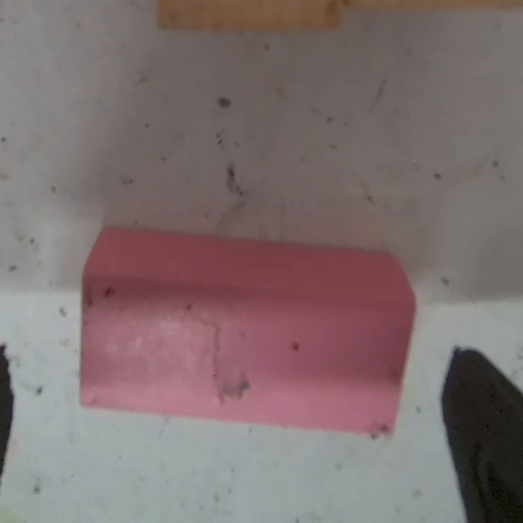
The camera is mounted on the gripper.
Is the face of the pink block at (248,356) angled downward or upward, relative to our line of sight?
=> Down
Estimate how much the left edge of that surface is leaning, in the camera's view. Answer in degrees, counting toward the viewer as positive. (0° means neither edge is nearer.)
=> 2
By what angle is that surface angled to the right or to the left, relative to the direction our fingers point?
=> Left by 1 deg
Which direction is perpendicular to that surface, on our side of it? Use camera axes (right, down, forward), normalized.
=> x=0.05, y=0.49, z=-0.87
